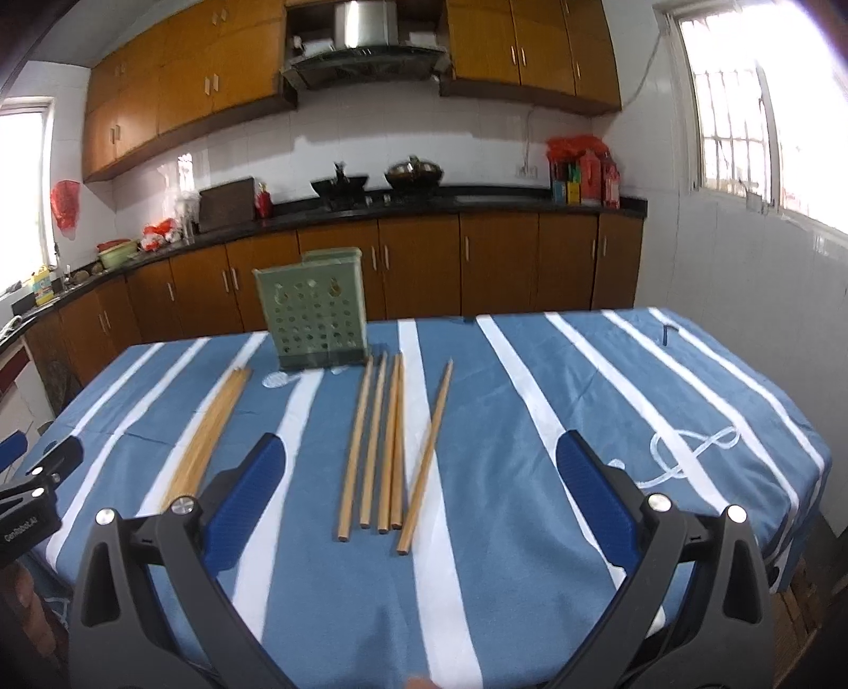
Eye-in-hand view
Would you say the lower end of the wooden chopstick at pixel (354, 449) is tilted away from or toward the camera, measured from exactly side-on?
Toward
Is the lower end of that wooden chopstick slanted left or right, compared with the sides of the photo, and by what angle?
Left by 9°
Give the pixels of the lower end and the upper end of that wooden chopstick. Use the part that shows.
(342, 541) and (370, 357)
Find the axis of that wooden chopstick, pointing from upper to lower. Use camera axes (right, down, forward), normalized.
[0.05, 0.47, -0.88]
